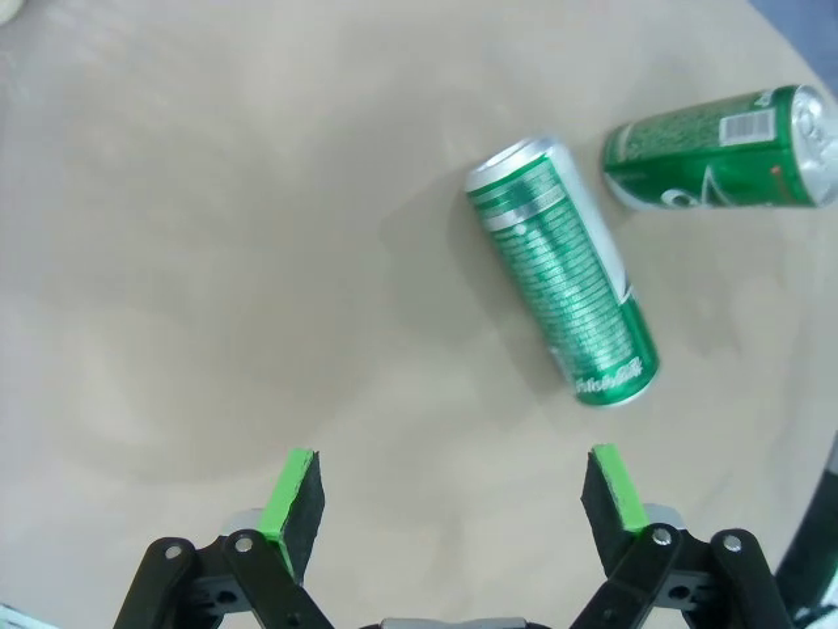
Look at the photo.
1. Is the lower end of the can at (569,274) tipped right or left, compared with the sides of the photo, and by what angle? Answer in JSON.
{"direction": "right", "degrees": 26}
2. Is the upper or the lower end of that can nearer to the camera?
upper
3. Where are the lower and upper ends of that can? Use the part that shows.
(626,401) and (503,150)
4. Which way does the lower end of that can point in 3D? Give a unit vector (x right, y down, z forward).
(0.51, 0.81, 0.27)
